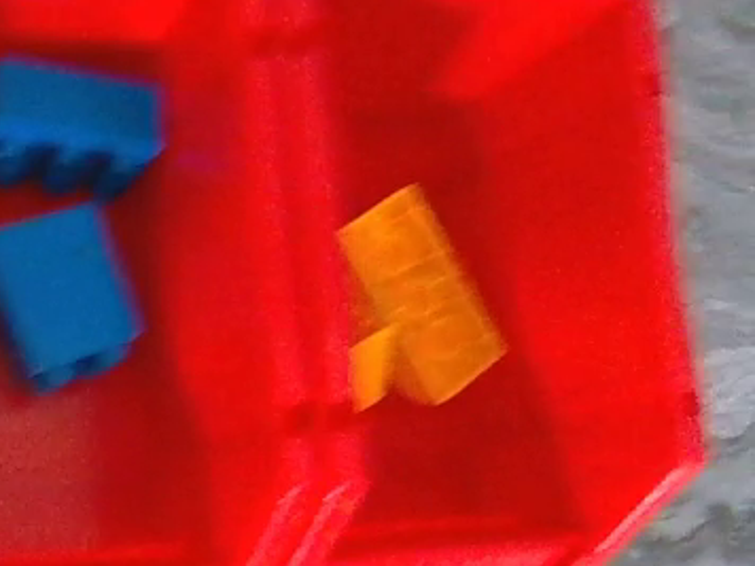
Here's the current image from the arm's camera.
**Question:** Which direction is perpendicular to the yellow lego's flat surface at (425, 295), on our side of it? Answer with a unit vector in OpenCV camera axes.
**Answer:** [0.50, -0.22, -0.84]

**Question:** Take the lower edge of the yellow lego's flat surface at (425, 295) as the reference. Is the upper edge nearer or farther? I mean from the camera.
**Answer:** Farther

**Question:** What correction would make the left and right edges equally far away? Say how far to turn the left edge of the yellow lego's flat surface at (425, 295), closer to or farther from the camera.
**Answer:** Turn it farther from the camera by 34°

